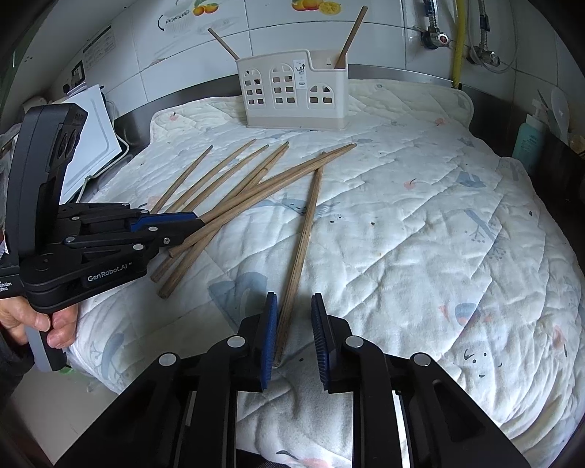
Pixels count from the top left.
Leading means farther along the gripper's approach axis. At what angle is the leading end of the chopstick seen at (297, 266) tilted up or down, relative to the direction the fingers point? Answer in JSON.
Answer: {"direction": "up", "degrees": 34}
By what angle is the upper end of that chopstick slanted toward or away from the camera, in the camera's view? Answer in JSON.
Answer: {"direction": "away", "degrees": 45}
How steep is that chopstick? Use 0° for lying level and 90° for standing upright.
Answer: 1 degree
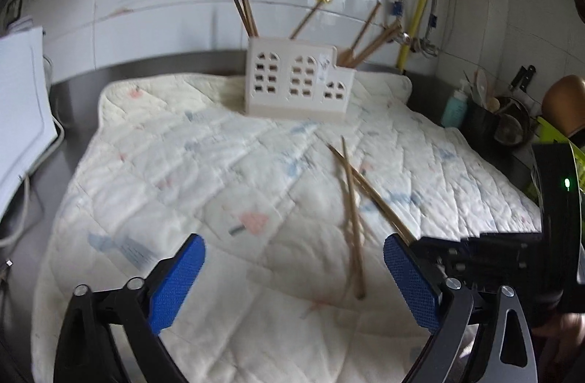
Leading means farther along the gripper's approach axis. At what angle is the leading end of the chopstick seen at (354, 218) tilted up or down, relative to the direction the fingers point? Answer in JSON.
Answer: {"direction": "up", "degrees": 21}
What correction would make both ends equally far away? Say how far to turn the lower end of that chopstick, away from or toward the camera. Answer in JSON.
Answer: {"turn": "away", "degrees": 50}
